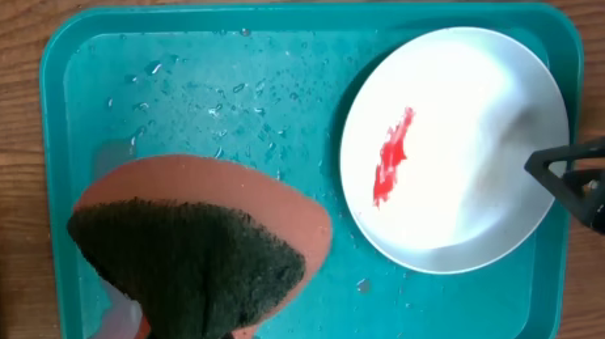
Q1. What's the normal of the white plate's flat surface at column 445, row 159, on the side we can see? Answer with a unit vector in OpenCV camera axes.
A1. [0.35, 0.09, -0.93]

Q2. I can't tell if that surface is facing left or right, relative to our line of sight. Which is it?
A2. Right

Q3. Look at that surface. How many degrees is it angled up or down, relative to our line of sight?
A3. Down by 6°

